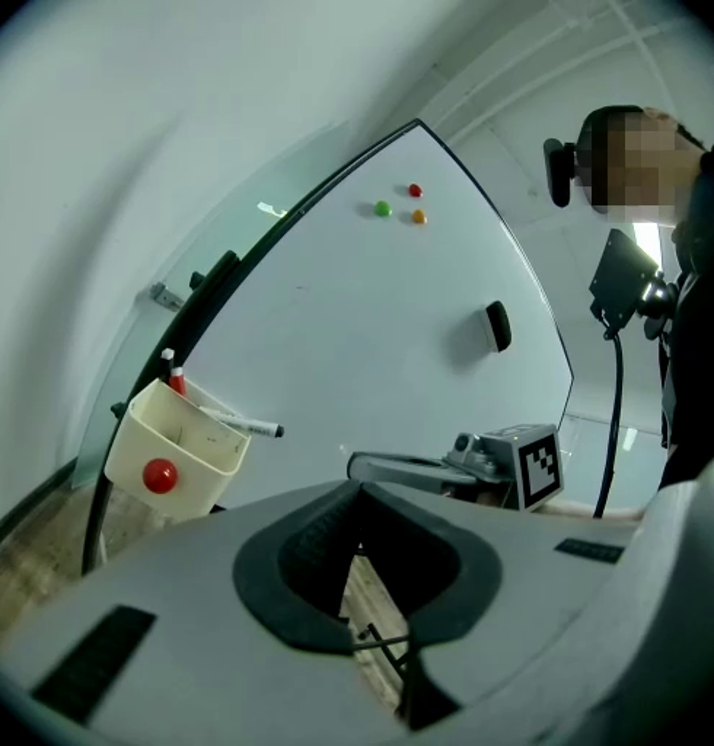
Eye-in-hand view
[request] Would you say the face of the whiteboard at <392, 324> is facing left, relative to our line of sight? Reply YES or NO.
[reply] NO
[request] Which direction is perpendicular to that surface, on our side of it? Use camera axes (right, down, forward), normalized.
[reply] (0.40, 0.08, -0.91)
